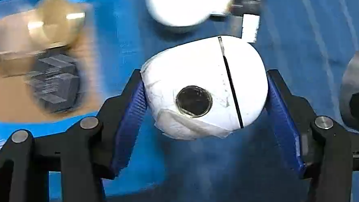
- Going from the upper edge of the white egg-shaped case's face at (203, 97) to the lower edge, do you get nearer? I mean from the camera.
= No.
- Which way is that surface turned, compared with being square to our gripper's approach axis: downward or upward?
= Upward.
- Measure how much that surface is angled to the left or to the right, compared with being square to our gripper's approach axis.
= To the left by 1 deg.
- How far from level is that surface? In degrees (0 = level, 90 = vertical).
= 16 deg.
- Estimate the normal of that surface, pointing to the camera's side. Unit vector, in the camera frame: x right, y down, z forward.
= x=-0.10, y=0.31, z=-0.94
